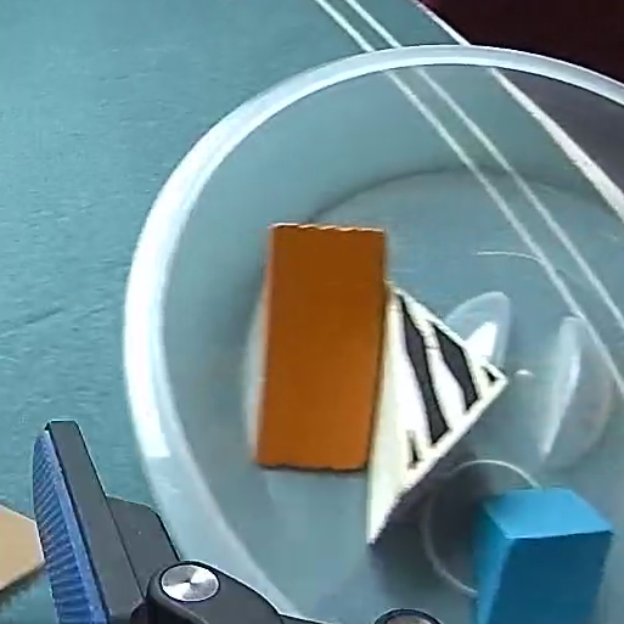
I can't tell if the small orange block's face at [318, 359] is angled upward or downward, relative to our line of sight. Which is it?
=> Down
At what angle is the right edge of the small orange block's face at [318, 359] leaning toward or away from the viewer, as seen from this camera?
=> 4° away
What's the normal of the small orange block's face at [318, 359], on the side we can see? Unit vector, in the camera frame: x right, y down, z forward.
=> x=0.07, y=0.12, z=-0.99
